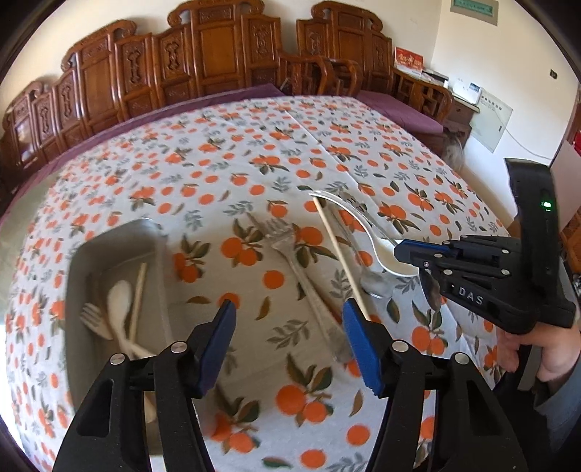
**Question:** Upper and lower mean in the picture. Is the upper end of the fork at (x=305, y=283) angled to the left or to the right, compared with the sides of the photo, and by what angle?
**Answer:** To the left by 29°

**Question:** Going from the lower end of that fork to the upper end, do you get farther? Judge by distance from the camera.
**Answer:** Yes

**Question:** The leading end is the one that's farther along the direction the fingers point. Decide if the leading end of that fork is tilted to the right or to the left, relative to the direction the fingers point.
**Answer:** To the left

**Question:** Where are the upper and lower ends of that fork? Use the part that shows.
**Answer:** (x=262, y=204) and (x=348, y=361)

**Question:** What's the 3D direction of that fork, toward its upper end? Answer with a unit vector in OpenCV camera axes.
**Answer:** (-0.42, -0.72, 0.55)

